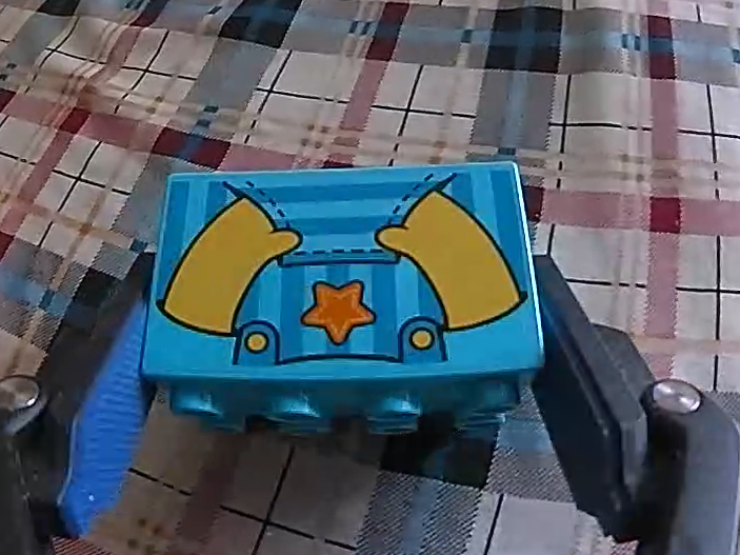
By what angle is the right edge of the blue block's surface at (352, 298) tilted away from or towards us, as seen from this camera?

Towards by 4°.

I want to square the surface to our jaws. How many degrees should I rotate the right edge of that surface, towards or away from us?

Turn it away from us by 4°.

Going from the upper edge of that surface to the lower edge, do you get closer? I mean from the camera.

Yes.

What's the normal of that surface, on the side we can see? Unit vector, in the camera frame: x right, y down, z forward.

[-0.03, -0.38, -0.92]

